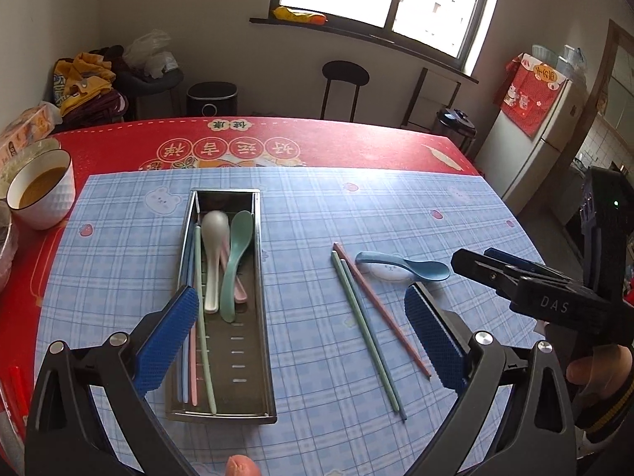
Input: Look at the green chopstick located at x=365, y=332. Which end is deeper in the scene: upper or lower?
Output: Upper
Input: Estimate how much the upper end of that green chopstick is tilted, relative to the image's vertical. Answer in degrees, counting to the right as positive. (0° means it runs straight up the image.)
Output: -22
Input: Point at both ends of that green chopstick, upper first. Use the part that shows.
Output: x=331, y=251 and x=397, y=412
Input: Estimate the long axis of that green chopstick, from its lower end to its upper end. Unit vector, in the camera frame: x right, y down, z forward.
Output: (-0.32, -0.79, 0.53)
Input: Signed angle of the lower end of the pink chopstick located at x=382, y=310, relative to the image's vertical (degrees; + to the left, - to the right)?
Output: -35
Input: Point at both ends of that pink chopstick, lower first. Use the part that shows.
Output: x=429, y=378 and x=334, y=242
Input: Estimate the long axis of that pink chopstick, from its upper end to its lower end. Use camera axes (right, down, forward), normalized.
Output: (0.51, 0.75, -0.43)
